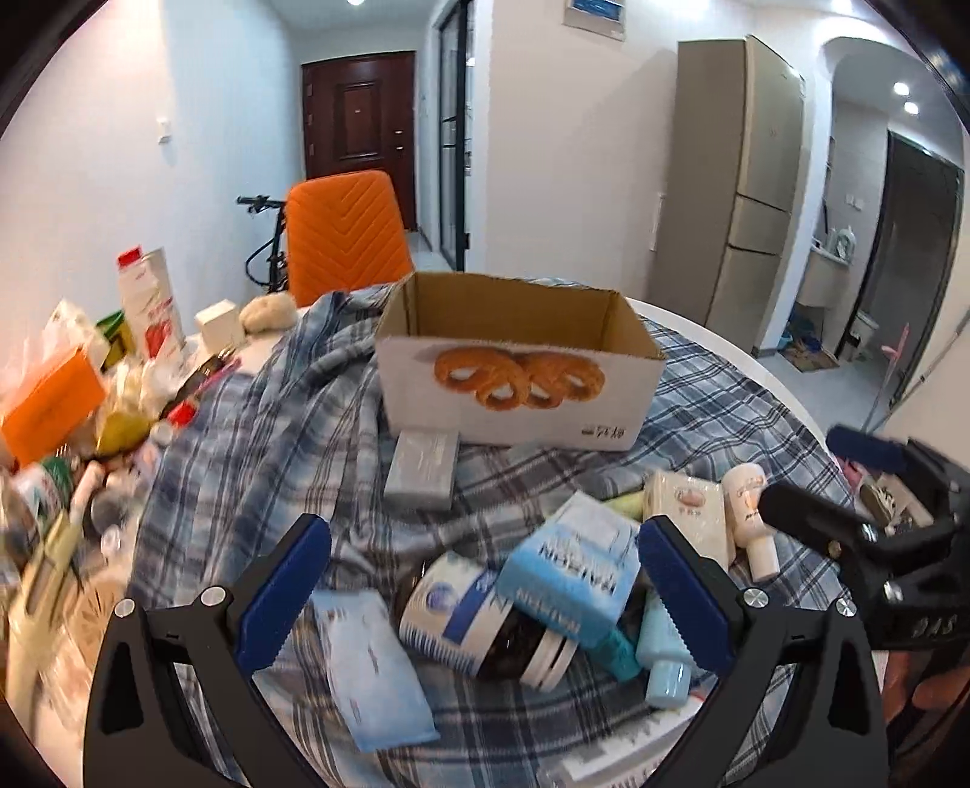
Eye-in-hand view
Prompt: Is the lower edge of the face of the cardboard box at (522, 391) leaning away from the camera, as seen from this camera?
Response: Yes.

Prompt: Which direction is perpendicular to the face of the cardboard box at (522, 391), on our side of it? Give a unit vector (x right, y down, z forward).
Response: x=-0.05, y=0.61, z=-0.79

